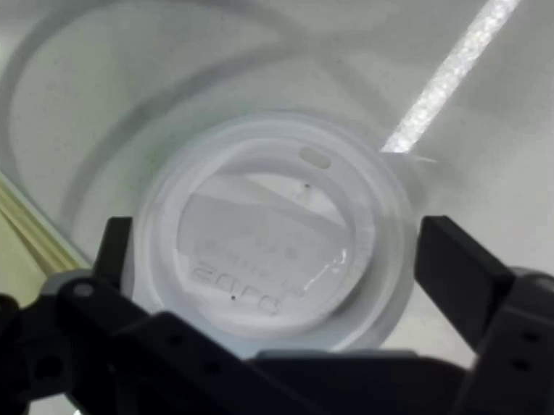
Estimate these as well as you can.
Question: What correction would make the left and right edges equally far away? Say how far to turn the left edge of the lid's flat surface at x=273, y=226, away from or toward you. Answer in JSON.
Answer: {"turn": "away", "degrees": 3}

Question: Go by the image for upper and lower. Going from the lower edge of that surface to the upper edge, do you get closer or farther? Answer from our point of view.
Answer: Closer

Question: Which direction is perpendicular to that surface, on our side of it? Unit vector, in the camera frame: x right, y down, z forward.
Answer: x=0.06, y=0.29, z=-0.96

